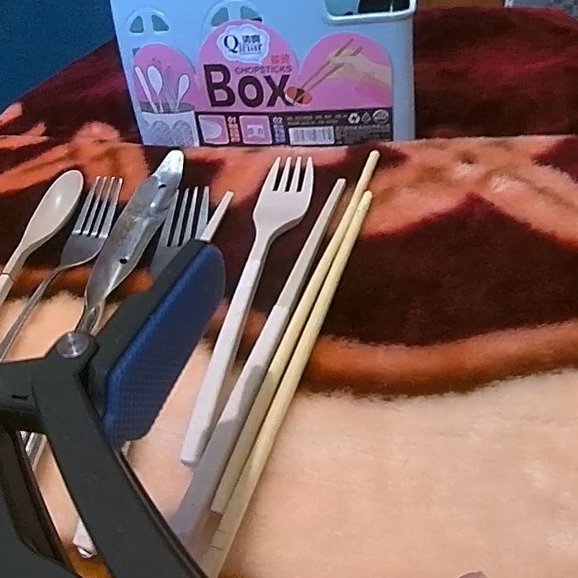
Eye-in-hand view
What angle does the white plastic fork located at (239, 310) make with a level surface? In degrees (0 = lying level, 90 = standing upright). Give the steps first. Ends: upper (299, 154); lower (189, 466)
Axis, lower to upper (right, down, forward): x=0.21, y=-0.73, z=0.65
Up: x=-0.19, y=-0.69, z=-0.70
Result: 0°.
